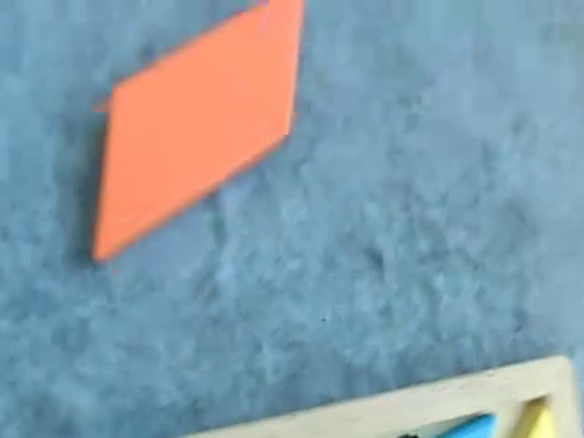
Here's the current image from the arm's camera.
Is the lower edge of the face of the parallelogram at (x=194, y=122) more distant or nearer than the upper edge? nearer
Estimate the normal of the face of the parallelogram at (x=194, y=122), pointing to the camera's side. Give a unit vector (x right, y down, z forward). x=0.16, y=-0.15, z=-0.97
